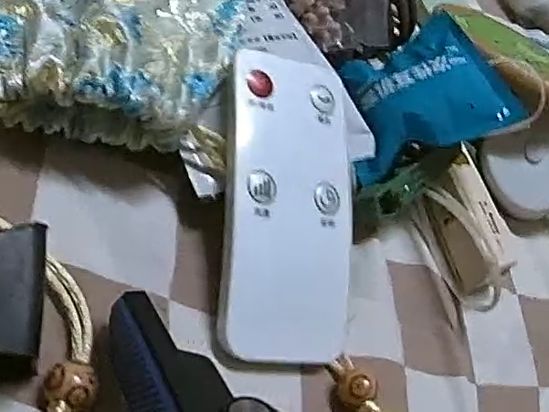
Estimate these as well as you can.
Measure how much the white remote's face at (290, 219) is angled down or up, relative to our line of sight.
up by 14°
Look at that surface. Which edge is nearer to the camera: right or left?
left
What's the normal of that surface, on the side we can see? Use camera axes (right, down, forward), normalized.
x=0.49, y=-0.23, z=-0.84
